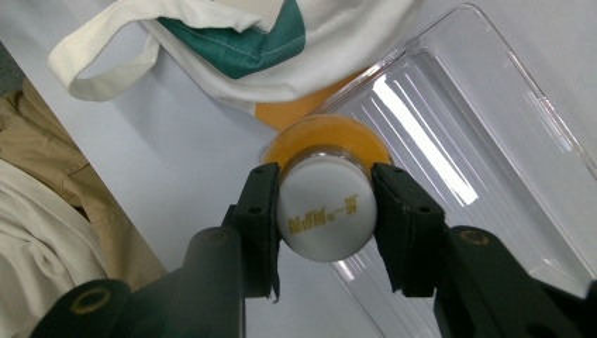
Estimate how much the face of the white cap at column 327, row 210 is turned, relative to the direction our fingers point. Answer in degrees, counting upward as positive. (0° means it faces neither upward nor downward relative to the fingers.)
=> 10
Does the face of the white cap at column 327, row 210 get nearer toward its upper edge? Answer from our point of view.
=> yes
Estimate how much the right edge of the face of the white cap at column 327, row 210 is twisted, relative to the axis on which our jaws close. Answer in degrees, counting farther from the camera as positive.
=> -1
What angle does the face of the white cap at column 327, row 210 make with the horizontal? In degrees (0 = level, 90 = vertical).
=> 6 deg
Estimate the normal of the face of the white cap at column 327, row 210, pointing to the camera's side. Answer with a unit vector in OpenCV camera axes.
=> (-0.02, 0.13, -0.99)
